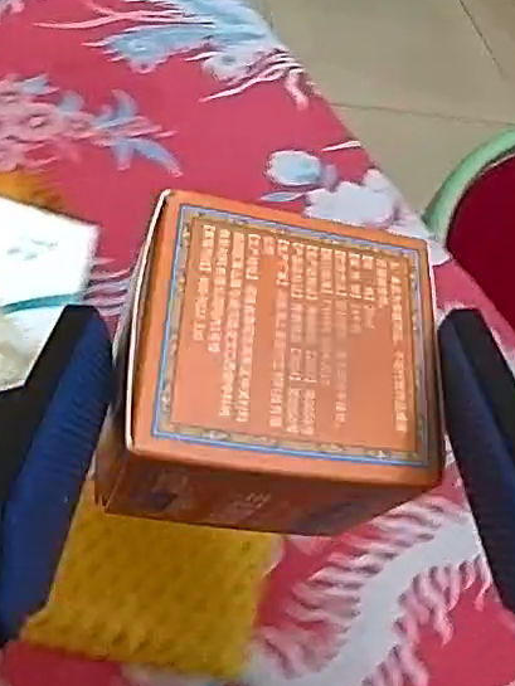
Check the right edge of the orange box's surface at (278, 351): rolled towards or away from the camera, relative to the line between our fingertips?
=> away
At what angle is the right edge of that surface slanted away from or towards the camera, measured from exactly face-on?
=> away by 15°
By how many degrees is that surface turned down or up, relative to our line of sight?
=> up by 19°
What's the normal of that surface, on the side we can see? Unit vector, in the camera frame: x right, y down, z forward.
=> (0.22, -0.33, -0.92)
